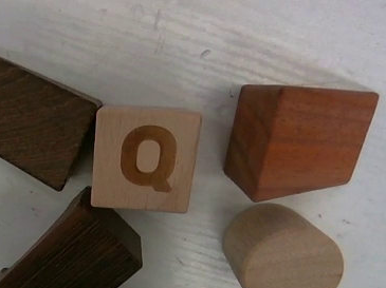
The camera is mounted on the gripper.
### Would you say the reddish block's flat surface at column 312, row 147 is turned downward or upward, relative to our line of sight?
Down.

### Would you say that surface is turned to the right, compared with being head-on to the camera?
Yes.

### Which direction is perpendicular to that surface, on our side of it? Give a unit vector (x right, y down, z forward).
(0.78, 0.19, -0.60)

